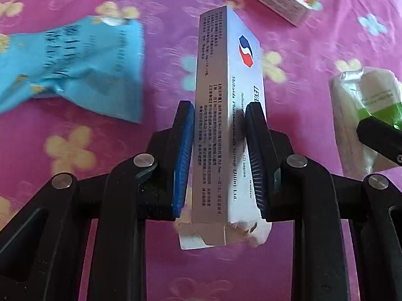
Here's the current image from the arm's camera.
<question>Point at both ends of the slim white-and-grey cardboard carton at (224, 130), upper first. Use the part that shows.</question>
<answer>(230, 6) and (217, 251)</answer>
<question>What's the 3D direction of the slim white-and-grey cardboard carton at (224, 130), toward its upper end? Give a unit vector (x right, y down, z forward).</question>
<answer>(0.08, -0.99, 0.15)</answer>
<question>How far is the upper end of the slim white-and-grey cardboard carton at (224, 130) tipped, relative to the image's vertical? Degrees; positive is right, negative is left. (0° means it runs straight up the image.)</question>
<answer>3</answer>
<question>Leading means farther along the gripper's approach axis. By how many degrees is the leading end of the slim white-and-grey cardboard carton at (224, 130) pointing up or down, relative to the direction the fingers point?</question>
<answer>up by 44 deg</answer>
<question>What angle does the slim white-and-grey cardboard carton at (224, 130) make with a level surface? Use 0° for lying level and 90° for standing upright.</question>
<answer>4 deg</answer>
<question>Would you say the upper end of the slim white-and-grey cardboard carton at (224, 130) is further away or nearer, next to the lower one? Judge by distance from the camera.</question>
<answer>further away</answer>
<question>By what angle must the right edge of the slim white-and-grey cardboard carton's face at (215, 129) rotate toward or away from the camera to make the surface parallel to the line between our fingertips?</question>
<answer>turn it away from the camera by 23 deg</answer>
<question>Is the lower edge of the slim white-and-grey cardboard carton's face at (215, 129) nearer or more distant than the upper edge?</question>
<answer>nearer</answer>
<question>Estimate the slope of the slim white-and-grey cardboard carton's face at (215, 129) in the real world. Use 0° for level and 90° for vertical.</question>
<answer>34 deg</answer>
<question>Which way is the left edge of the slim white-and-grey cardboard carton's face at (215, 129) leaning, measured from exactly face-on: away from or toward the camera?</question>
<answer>away</answer>
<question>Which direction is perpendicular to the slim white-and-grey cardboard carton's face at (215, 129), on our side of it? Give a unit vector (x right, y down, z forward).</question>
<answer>(-0.43, -0.13, -0.89)</answer>
